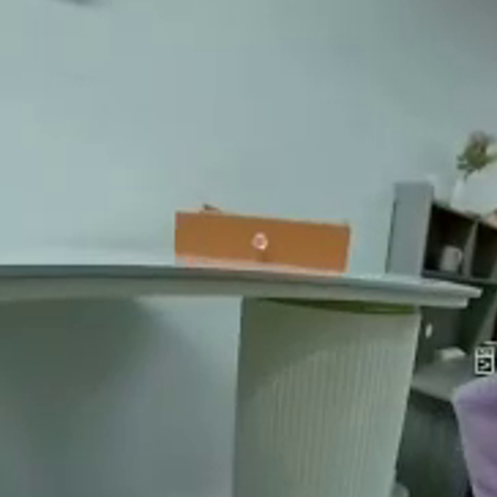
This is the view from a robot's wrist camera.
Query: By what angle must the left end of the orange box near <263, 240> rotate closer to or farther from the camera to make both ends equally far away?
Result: turn it closer to the camera by 4 degrees
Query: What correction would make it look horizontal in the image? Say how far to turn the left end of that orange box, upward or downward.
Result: turn it down by 5 degrees
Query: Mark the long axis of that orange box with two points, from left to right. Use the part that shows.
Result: <174, 232> and <349, 249>
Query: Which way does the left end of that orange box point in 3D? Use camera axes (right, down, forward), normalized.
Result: x=-0.99, y=-0.09, z=0.10
